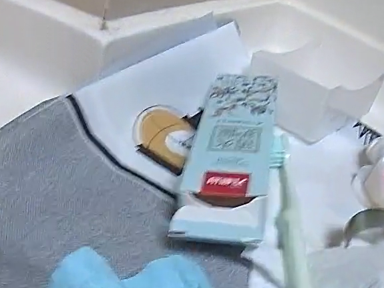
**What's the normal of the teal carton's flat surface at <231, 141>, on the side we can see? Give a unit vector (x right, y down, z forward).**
(-0.01, -0.86, -0.52)

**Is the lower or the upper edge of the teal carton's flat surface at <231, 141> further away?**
Upper.

